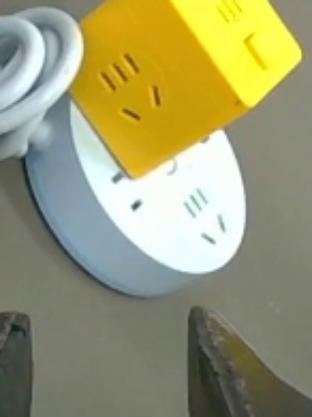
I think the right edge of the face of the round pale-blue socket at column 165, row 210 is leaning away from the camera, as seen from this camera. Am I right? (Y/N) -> Y
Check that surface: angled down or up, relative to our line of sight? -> up
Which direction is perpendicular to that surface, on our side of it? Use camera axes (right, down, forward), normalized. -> (0.70, -0.37, -0.61)
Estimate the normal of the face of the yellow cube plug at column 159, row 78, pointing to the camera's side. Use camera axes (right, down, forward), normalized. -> (-0.45, 0.44, -0.78)
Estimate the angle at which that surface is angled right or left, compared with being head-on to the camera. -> left by 28°
